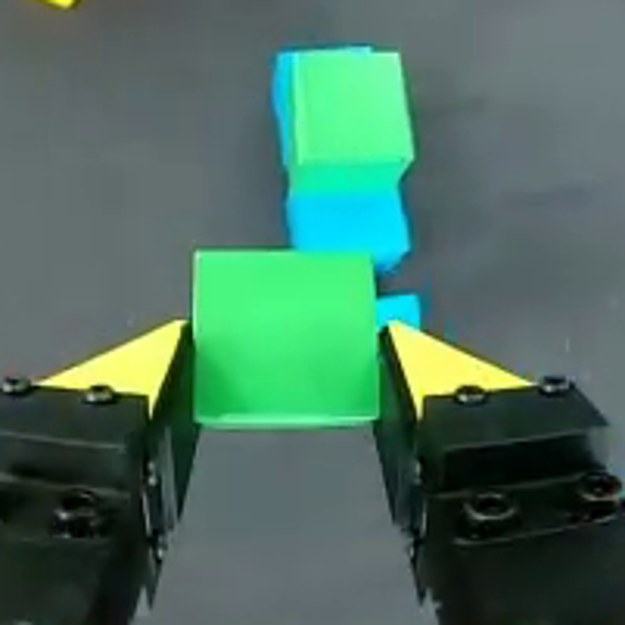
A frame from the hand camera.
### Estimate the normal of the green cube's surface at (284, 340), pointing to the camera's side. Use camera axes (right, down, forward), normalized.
(0.02, -0.10, -1.00)

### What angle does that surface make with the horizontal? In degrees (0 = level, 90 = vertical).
4°

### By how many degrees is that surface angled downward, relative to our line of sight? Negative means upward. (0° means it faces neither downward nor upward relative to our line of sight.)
-3

